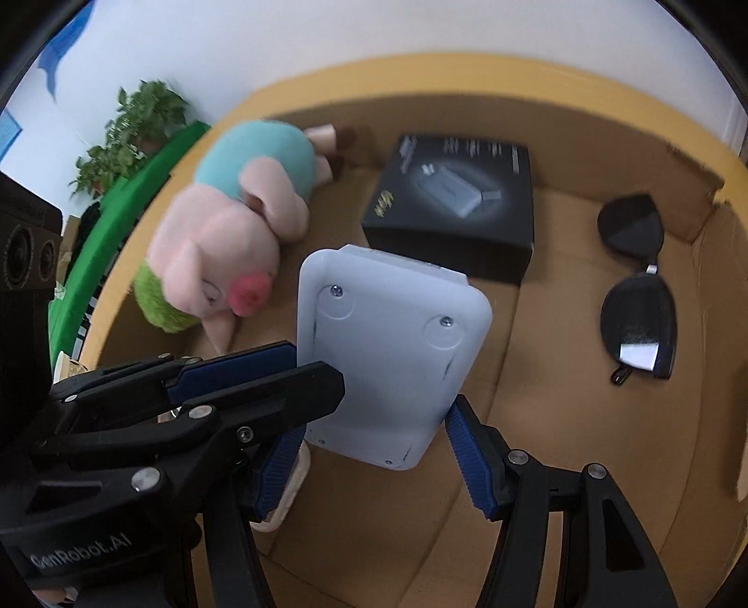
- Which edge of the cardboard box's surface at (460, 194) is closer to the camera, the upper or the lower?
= The lower edge.
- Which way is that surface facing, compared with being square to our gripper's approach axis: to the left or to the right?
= To the left.
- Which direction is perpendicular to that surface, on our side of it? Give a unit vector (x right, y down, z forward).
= (-0.25, -0.41, -0.88)
